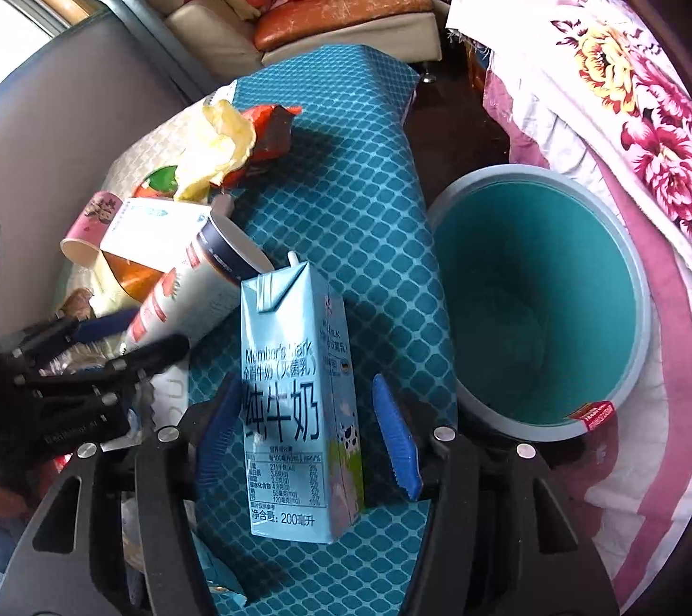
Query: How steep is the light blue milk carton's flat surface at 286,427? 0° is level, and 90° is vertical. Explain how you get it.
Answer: Normal (right, down, forward): [-0.27, -0.30, -0.91]
Up: [-0.27, -0.30, -0.92]
Result: 0 degrees.
